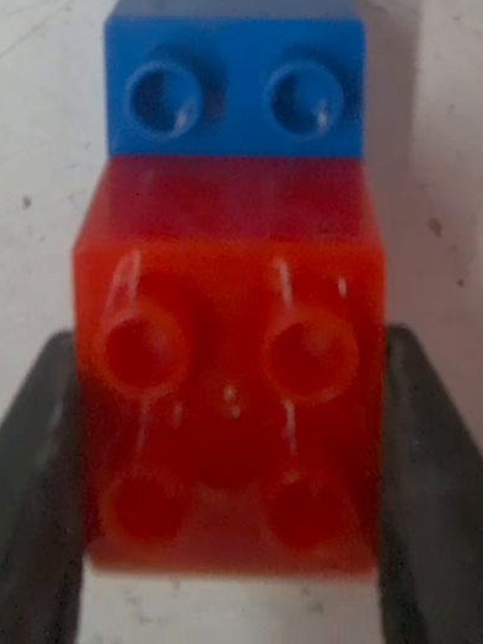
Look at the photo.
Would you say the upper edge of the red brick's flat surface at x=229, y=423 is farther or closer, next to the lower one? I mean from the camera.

closer

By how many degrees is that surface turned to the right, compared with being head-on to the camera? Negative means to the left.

0

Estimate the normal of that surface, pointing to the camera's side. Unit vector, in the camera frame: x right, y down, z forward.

(0.01, 0.45, -0.89)

